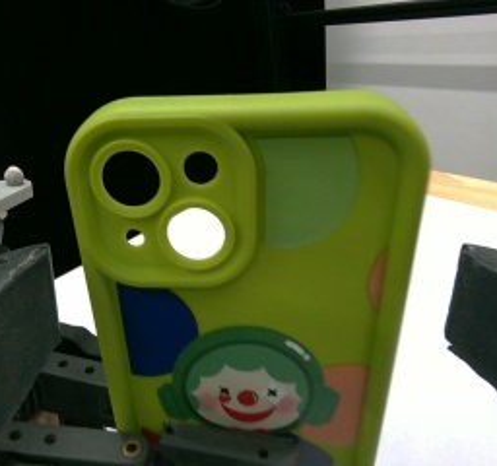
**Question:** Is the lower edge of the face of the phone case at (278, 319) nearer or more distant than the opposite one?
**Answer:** More distant

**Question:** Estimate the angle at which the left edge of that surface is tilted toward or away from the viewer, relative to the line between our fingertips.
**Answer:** 7 degrees away

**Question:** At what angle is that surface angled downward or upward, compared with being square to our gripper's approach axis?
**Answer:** 8 degrees down

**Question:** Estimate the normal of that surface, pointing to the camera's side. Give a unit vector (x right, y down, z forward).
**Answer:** [-0.05, 0.42, -0.91]

